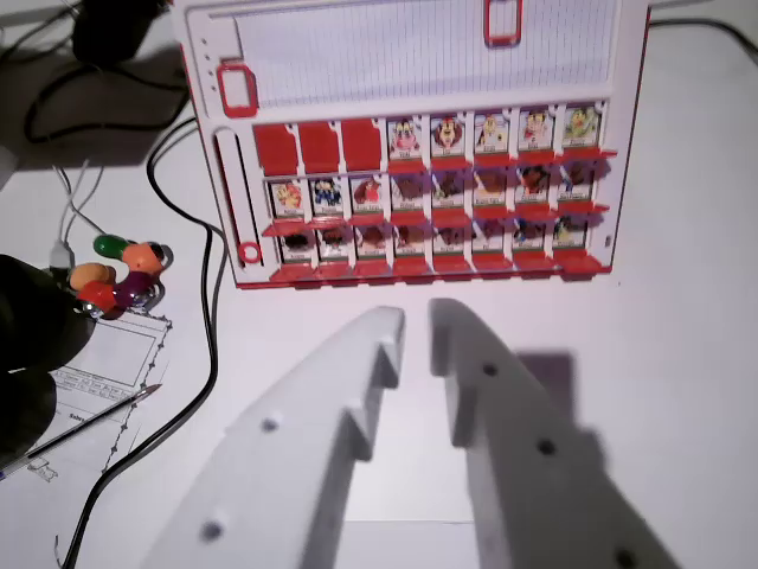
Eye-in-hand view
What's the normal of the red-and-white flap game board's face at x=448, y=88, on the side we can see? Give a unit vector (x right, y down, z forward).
(-0.03, 0.42, -0.91)
